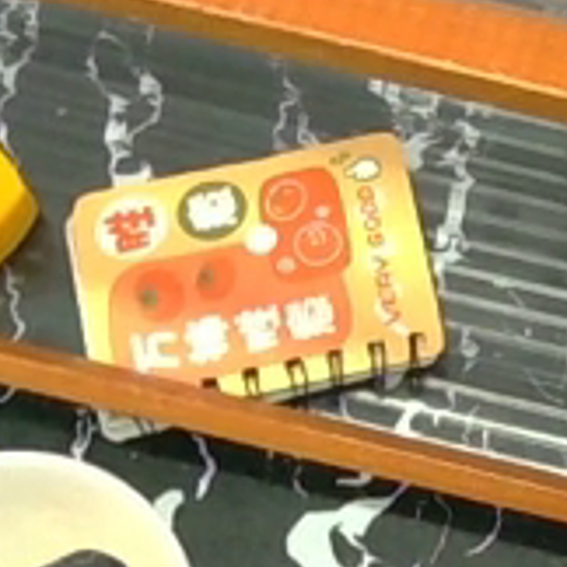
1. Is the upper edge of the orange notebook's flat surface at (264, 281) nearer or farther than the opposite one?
farther
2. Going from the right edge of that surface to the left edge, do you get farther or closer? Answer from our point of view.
farther
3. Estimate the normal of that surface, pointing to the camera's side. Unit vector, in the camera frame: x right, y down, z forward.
[-0.18, -0.42, -0.89]
